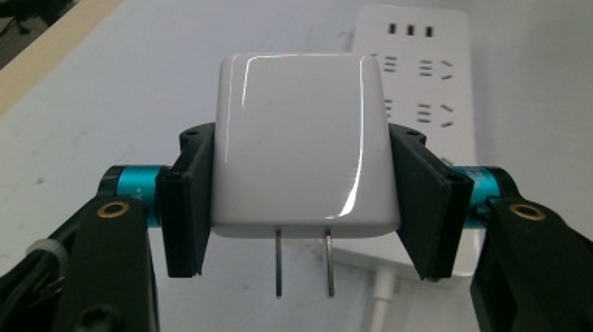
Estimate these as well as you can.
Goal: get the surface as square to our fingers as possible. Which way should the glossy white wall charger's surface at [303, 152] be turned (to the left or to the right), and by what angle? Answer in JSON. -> {"turn": "right", "degrees": 2}
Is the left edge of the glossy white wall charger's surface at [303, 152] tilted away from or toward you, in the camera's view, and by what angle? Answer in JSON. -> {"direction": "toward", "degrees": 4}
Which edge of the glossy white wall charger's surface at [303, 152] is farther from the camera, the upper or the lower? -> upper
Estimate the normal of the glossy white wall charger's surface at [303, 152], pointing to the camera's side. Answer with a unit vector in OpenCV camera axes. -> x=0.05, y=-0.30, z=-0.95
